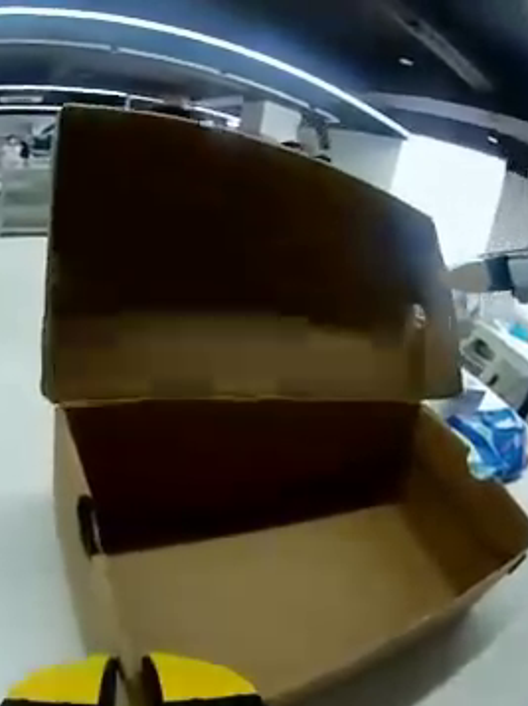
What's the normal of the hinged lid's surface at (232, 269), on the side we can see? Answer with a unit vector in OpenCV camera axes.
[0.55, 0.10, -0.83]
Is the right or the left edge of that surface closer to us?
The left edge.
